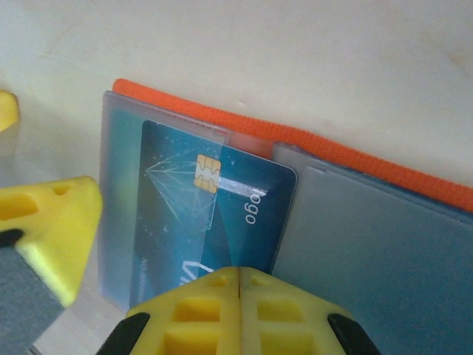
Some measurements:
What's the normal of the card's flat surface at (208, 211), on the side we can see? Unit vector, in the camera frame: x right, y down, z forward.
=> (-0.48, 0.25, -0.84)
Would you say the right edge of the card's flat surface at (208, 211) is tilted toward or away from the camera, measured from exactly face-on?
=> toward
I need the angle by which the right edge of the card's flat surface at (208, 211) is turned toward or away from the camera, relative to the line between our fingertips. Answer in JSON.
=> {"direction": "toward", "degrees": 28}
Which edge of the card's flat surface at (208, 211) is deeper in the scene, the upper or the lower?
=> the lower edge
